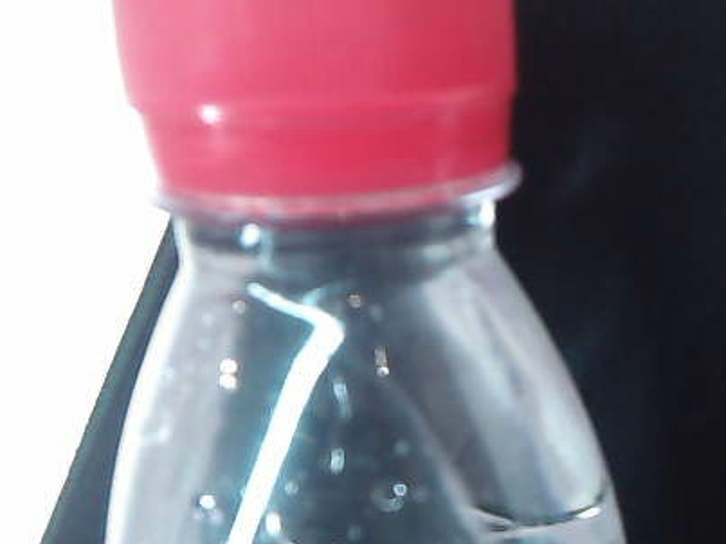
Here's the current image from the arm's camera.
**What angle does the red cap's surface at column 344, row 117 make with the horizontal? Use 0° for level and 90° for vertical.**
7 degrees.

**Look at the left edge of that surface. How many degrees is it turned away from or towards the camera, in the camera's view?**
25 degrees away.

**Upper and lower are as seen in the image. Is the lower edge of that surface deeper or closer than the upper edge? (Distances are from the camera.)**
Deeper.

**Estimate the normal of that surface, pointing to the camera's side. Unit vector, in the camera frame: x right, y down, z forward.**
[-0.40, 0.32, -0.86]

